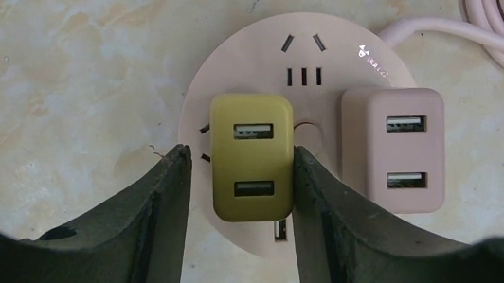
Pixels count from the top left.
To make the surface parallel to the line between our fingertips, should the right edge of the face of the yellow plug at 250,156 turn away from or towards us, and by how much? turn it 4° towards us
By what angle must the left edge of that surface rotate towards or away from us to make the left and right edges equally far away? turn it 6° away from us
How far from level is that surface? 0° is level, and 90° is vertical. 1°
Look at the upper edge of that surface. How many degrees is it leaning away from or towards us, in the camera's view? 10° towards us
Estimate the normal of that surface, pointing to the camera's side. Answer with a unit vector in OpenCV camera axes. (0.10, 0.13, -0.99)
